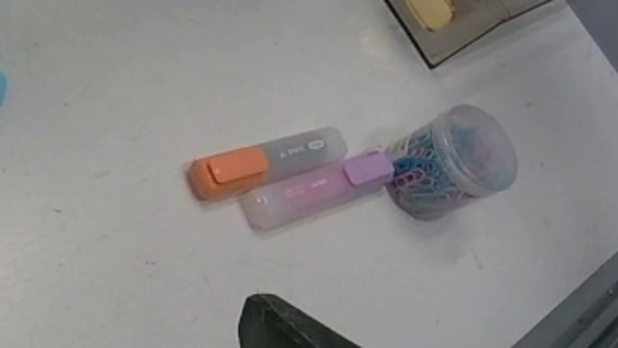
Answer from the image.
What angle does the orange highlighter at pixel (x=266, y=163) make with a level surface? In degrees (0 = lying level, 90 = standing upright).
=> 2°
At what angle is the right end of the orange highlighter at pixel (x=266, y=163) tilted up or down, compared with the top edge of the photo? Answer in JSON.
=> {"direction": "up", "degrees": 16}
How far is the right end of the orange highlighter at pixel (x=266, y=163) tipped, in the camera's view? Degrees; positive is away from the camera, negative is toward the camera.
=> 47
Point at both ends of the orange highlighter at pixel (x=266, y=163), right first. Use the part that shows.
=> (x=345, y=140) and (x=190, y=184)
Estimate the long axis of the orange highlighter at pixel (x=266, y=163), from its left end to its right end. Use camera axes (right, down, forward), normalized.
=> (0.62, -0.19, 0.76)
